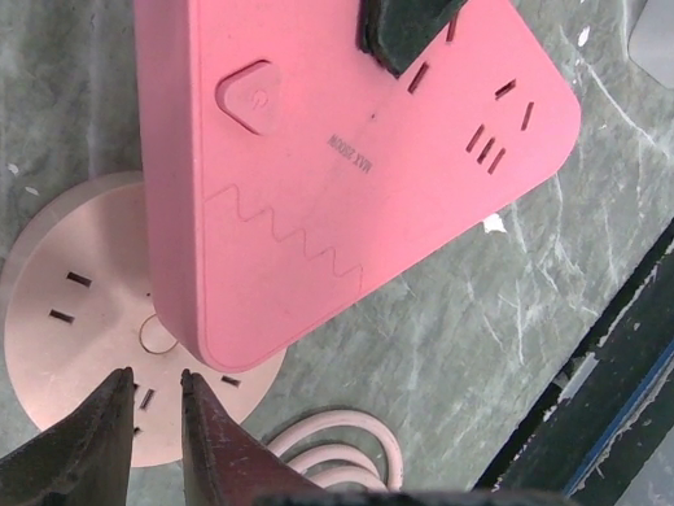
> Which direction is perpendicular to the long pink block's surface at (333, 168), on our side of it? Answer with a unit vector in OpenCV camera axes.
x=0.63, y=0.30, z=-0.71
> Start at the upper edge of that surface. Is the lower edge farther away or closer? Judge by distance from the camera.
farther away
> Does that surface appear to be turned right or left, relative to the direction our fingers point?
right
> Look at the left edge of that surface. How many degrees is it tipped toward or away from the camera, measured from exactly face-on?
toward the camera by 40°
